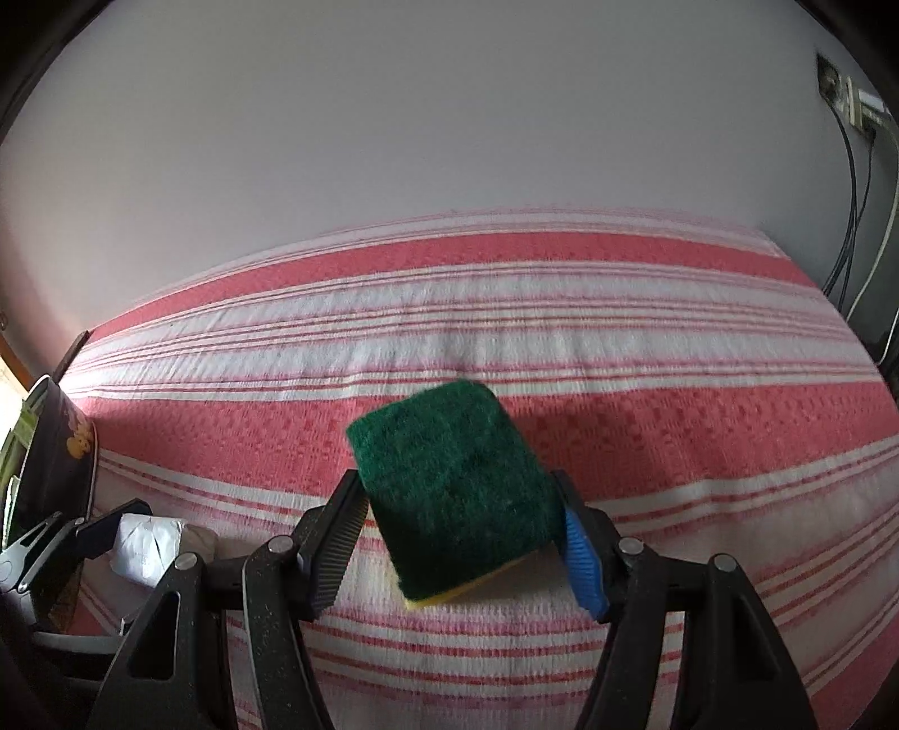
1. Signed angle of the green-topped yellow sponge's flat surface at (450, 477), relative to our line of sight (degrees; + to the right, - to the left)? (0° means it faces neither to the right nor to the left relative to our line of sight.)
-6
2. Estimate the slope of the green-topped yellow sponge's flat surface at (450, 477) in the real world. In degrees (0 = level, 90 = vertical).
3 deg
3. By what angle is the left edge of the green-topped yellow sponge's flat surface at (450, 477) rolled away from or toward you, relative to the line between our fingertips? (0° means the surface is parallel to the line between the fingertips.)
away by 5 deg
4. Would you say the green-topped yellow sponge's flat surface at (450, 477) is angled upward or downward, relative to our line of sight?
up
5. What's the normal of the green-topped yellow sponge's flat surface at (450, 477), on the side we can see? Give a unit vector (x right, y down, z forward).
(-0.10, -0.70, -0.71)
